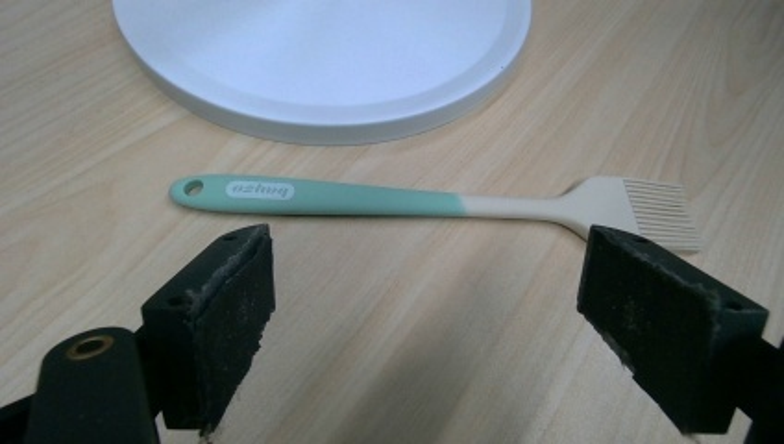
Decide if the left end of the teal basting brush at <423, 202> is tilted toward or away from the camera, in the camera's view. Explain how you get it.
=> Ends: left <169, 192>; right <704, 214>
Axis, right to left (right, down, forward): (-1.00, -0.04, -0.07)
Result: toward
